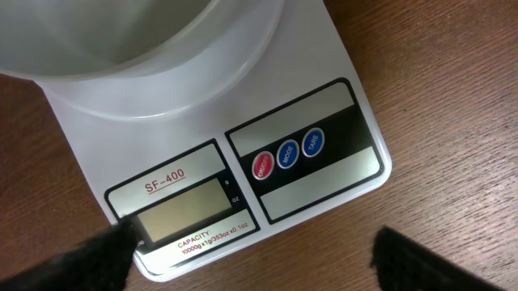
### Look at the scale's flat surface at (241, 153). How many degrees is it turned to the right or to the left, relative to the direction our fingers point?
1 deg to the left

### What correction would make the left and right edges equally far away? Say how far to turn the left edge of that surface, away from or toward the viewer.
turn it 4 deg toward the viewer

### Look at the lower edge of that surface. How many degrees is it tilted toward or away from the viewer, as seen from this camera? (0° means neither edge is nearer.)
9 deg away from the viewer

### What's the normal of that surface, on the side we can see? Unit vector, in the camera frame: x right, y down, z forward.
(-0.01, 0.12, -0.99)

